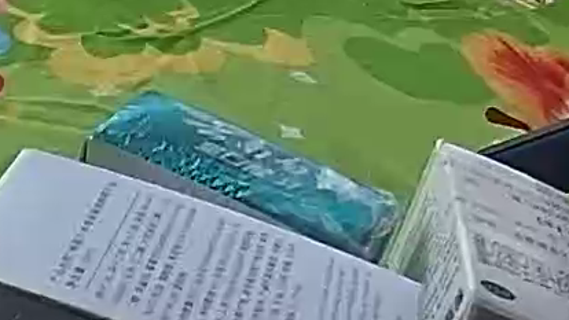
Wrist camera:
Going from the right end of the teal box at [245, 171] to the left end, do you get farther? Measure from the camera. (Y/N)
Y
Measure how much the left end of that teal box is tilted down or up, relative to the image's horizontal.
22 degrees up
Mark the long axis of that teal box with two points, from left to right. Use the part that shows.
[94, 116] and [392, 235]
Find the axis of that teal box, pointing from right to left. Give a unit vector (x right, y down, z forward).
x=-0.92, y=-0.34, z=0.18
